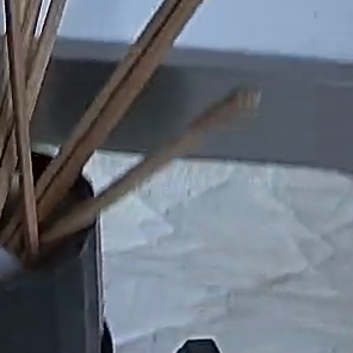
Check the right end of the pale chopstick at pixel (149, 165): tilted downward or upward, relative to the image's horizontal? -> Up
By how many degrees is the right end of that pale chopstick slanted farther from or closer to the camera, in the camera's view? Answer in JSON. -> {"direction": "closer", "degrees": 46}
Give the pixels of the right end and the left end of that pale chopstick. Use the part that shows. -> (254, 86) and (44, 244)
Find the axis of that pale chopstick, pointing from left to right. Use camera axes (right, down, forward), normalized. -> [0.60, -0.42, -0.68]
